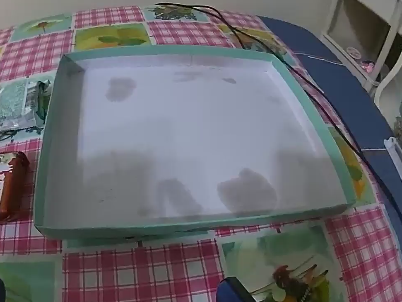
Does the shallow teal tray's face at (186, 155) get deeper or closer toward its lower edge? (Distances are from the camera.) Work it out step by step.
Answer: Normal (right, down, forward): x=0.20, y=-0.61, z=-0.77
Result: closer
